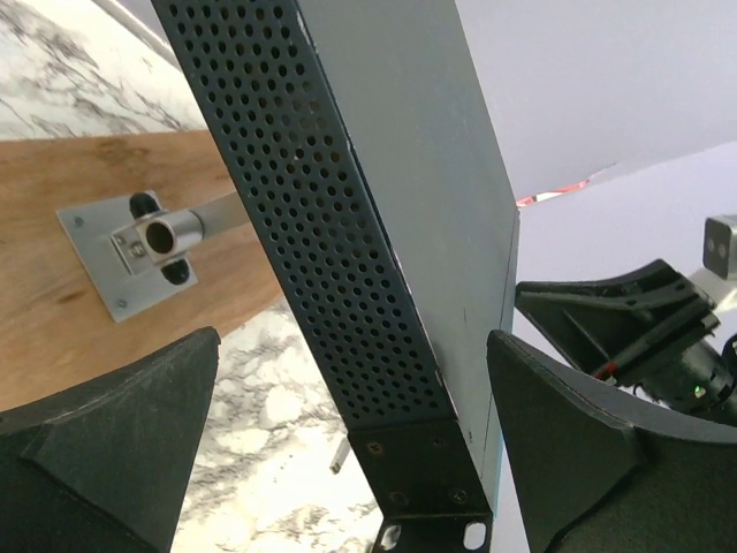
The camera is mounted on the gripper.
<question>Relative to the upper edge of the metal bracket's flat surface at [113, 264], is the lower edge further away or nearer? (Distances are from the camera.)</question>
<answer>Nearer</answer>
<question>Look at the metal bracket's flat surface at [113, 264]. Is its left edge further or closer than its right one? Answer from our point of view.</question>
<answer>Closer</answer>
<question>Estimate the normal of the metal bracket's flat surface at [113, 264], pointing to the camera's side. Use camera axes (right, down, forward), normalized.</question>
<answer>[0.85, -0.25, -0.46]</answer>
